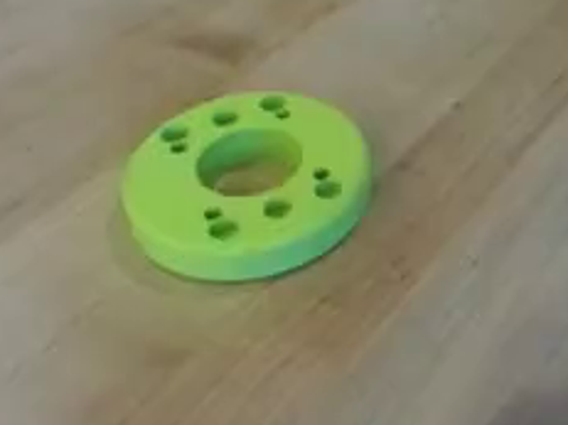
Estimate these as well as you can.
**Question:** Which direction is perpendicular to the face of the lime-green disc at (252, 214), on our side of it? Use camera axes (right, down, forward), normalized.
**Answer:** [-0.12, -0.67, -0.73]

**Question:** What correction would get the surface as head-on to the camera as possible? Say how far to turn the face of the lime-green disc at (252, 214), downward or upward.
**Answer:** turn it downward by 43°

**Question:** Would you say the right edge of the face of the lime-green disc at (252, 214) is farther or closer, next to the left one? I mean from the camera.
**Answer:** closer

